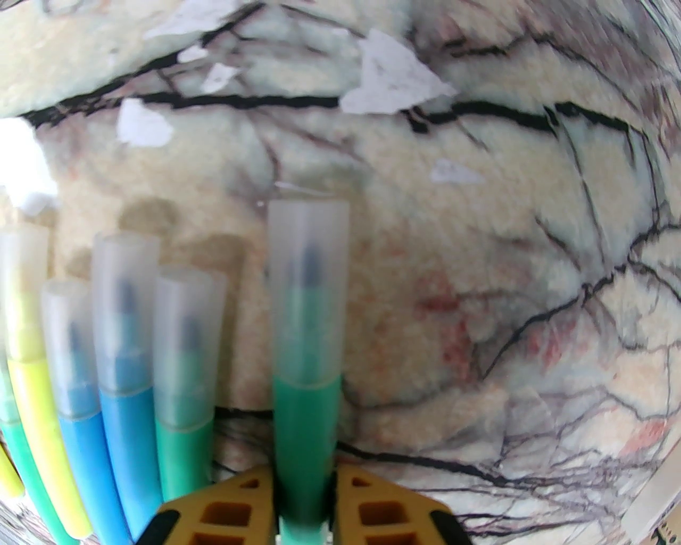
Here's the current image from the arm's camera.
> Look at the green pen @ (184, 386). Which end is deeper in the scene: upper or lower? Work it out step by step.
Ends: upper (196, 267); lower (183, 502)
Axis, lower to upper (right, down, forward): [0.18, -0.98, -0.09]
Result: lower
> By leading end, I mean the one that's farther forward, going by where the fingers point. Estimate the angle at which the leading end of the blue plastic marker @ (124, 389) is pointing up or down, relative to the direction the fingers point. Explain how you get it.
Ends: upper (123, 232); lower (151, 539)
Axis, lower to upper (right, down, forward): [0.14, -0.98, -0.14]
Fingers: [-0.08, -0.45, 0.89]
Result: 72 degrees up
